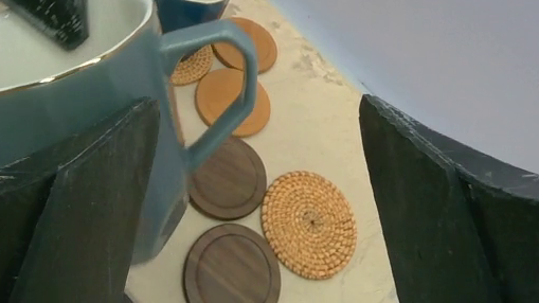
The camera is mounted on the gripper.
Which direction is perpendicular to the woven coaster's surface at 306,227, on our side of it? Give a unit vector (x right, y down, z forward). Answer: [0.38, -0.43, -0.82]
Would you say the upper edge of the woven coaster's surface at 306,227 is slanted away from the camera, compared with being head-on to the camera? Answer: Yes.
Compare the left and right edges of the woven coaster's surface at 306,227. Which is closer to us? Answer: Left.
